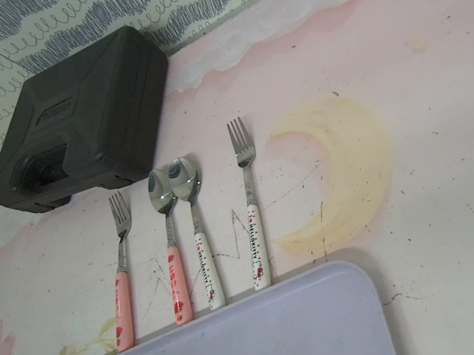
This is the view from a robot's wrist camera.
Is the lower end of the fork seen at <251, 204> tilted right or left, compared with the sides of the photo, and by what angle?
8° right

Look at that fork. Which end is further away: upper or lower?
Upper

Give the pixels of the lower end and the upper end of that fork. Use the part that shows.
<264, 288> and <239, 117>

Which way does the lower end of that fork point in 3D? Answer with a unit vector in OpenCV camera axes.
[0.09, 0.81, -0.58]

